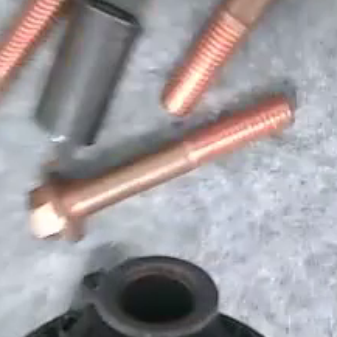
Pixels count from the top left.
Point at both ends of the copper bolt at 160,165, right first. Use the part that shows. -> 292,108 and 28,222
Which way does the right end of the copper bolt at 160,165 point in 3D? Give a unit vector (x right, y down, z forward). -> (0.91, -0.39, -0.13)
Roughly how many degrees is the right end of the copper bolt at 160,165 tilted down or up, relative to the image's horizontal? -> Up by 23°
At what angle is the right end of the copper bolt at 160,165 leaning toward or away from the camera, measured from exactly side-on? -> Toward by 8°
